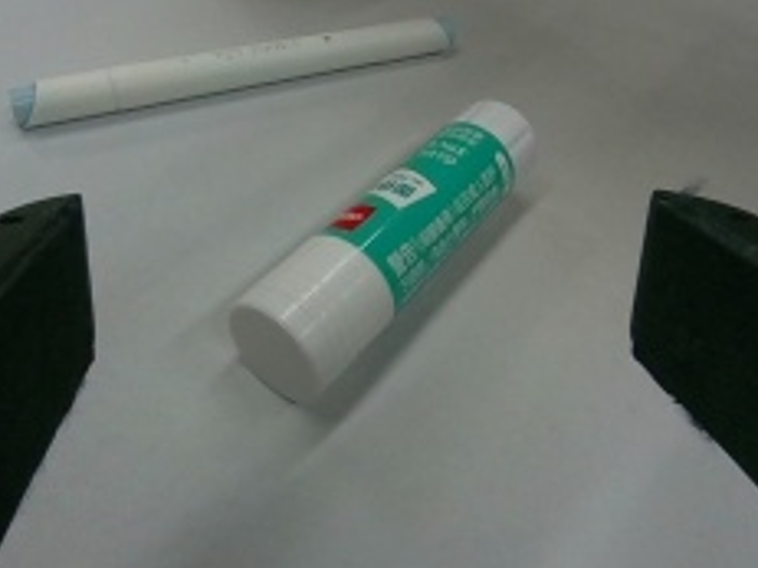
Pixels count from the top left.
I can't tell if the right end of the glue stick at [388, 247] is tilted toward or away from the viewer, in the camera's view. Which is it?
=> Away from the viewer
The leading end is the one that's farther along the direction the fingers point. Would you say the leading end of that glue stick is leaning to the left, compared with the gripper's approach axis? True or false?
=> False
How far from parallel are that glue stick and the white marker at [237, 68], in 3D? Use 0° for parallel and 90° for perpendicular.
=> 25 degrees
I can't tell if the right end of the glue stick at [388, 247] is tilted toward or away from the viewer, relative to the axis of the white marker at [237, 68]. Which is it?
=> Away from the viewer
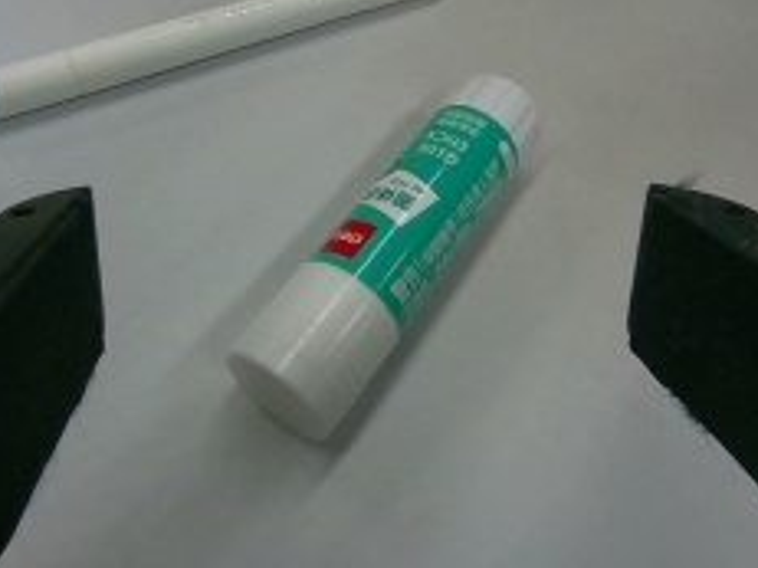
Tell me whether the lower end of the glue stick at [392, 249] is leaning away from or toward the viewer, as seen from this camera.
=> Toward the viewer
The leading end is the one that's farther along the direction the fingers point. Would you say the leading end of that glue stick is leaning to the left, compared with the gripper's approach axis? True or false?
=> False
